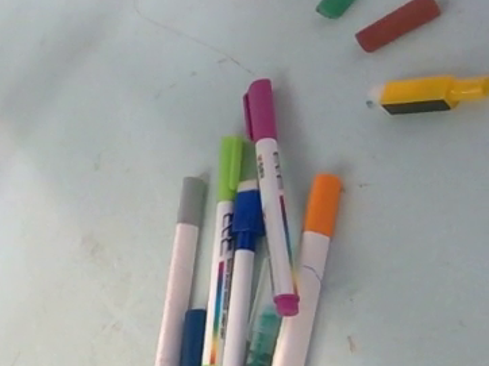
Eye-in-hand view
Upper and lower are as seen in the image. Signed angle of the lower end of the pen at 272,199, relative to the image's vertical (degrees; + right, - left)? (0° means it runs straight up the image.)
7
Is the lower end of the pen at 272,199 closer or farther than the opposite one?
Closer.
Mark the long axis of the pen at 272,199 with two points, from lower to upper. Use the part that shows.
287,316 and 257,80
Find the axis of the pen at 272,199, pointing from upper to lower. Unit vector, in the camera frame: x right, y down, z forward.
[0.09, 0.81, -0.59]
